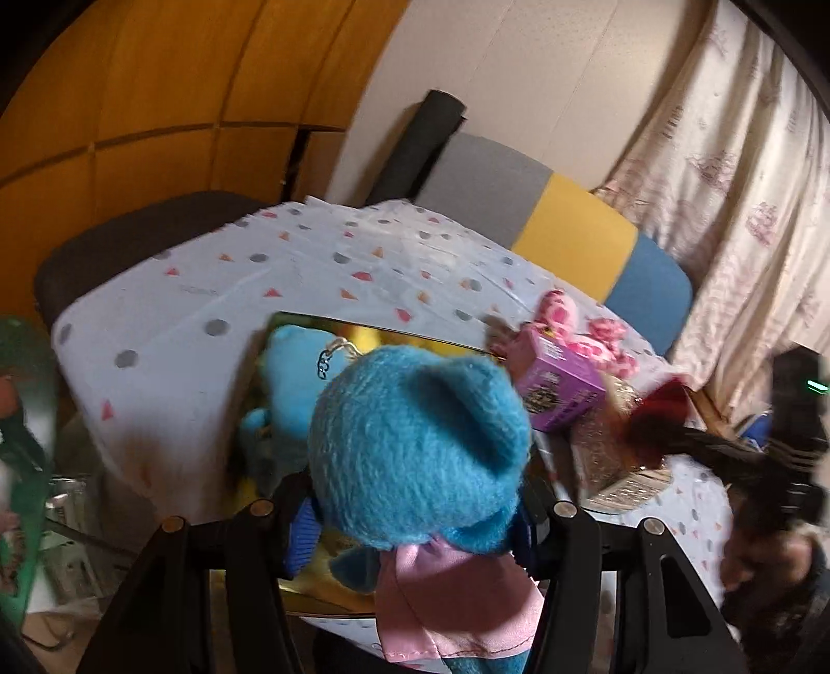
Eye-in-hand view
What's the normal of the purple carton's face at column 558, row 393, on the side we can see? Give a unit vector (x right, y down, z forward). [-0.09, 0.56, -0.82]
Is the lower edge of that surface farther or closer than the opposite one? Farther
